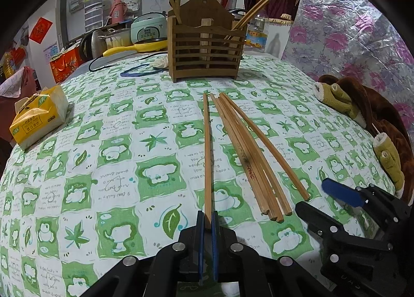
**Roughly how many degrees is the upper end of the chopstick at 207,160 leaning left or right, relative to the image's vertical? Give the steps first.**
Ends: upper 206,92; lower 208,228
Result: 1 deg left

